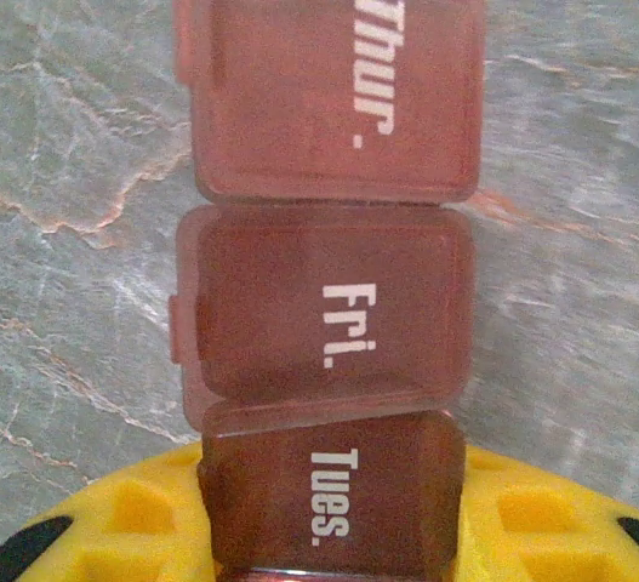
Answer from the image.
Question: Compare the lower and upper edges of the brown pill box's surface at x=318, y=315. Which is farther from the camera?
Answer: lower

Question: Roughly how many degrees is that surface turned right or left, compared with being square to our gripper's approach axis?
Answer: left by 4°

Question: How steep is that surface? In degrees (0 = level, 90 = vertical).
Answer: 6°

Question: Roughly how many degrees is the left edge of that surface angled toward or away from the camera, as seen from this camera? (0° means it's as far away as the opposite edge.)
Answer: away by 7°

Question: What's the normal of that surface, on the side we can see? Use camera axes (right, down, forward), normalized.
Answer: x=-0.11, y=0.14, z=-0.98

